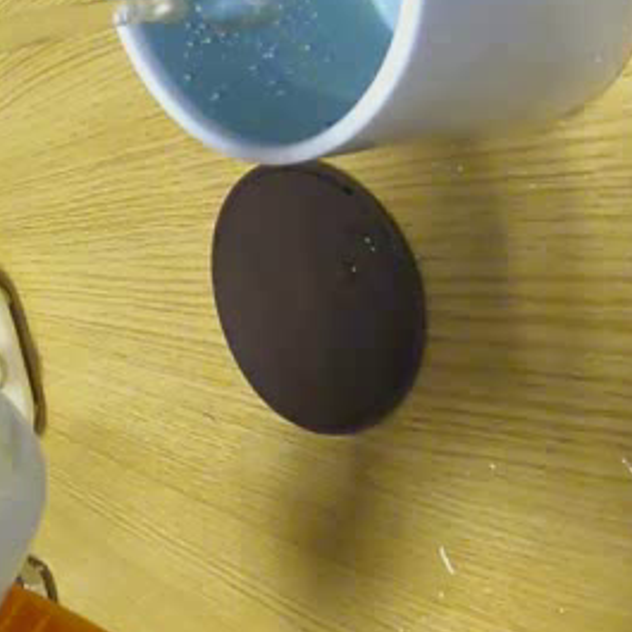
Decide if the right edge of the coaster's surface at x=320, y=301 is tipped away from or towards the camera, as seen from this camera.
Towards.

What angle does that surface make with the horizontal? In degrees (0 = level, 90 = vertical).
1°.

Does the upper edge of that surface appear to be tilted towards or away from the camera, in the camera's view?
Towards.

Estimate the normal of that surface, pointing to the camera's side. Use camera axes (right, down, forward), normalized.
[-0.64, 0.25, -0.73]

